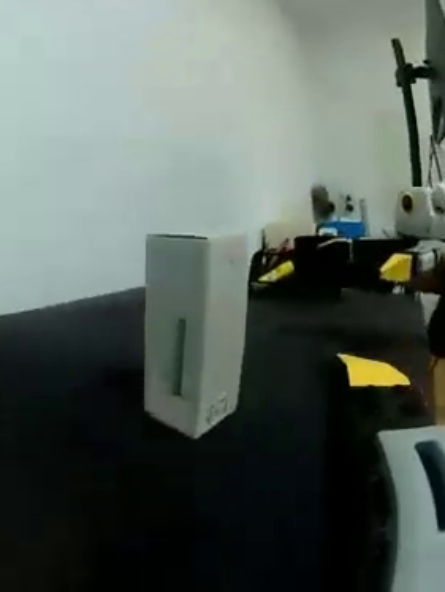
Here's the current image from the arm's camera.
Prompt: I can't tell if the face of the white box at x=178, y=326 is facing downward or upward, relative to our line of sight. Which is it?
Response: Down.

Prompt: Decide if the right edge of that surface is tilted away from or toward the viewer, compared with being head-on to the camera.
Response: Toward.

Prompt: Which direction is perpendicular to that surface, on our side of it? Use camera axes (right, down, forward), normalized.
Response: (-0.52, 0.19, -0.83)

